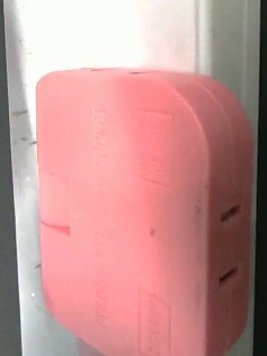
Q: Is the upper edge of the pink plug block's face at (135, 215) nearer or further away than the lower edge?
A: Nearer.
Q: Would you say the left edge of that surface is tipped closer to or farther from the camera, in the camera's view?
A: Farther from the camera.
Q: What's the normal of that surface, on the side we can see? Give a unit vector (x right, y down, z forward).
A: [-0.68, 0.21, -0.70]
